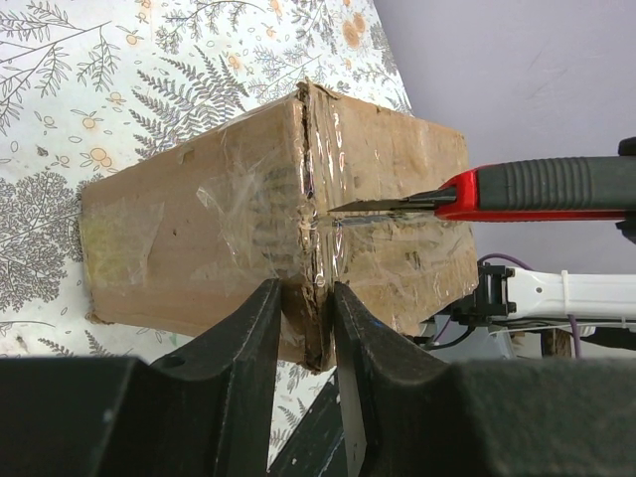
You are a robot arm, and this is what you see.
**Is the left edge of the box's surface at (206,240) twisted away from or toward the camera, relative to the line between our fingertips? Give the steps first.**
Normal (right, down, forward): (-0.65, 0.07, -0.76)
Line between the fingertips: (1.00, 0.00, 0.02)
Result: away

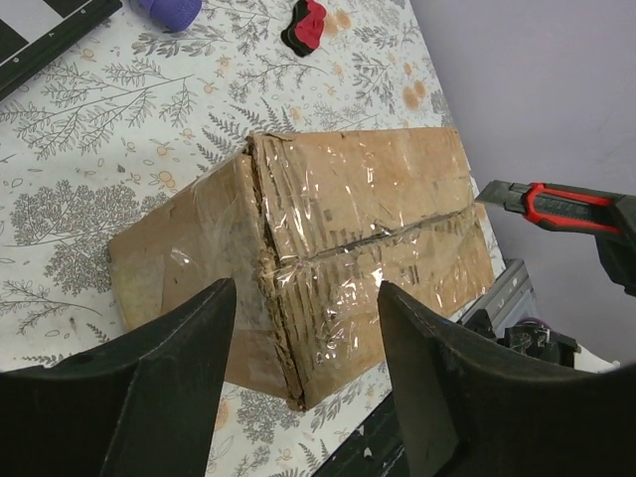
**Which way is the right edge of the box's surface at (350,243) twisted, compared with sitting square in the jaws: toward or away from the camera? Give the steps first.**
Normal (right, down, forward): (0.65, -0.18, -0.74)
Line between the fingertips: (1.00, 0.00, 0.02)
Result: away

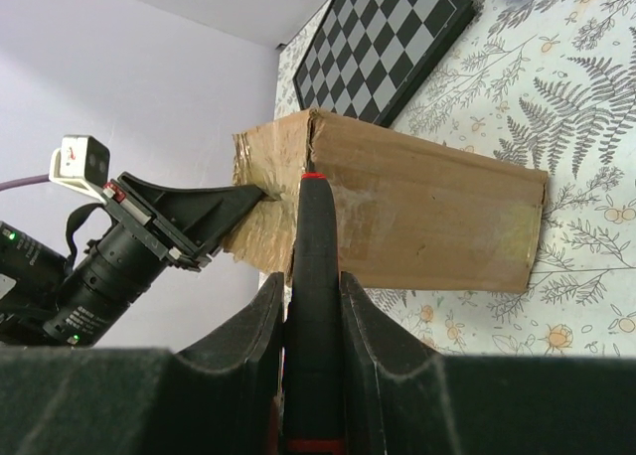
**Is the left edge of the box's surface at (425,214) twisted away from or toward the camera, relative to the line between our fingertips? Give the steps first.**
Normal (right, down, forward): (0.42, 0.19, -0.89)
Line between the fingertips: (1.00, 0.00, -0.01)
Result: toward

